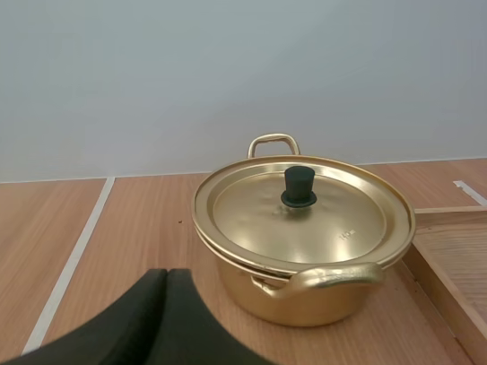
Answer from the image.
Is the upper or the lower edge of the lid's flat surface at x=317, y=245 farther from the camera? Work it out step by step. Normal (right, down, forward): [-0.02, -0.88, -0.47]
Result: The upper edge.
